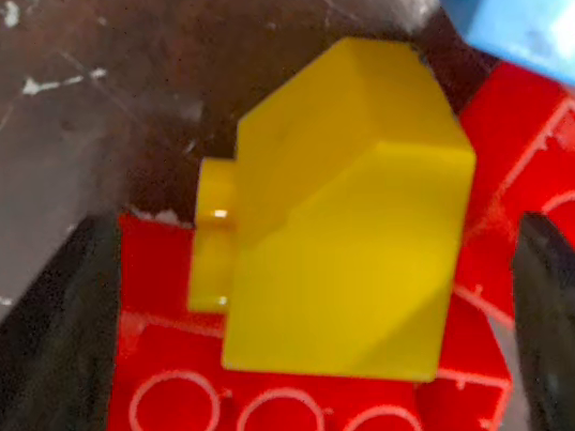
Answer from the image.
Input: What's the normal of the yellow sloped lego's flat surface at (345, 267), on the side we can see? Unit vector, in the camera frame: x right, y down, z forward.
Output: (0.06, 0.57, -0.82)
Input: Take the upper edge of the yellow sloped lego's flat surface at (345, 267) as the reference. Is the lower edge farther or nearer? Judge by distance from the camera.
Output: Farther.
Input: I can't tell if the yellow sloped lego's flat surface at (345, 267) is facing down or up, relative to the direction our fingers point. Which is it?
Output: Up.
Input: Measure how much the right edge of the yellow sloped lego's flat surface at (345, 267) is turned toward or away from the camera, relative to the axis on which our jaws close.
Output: 5 deg away.
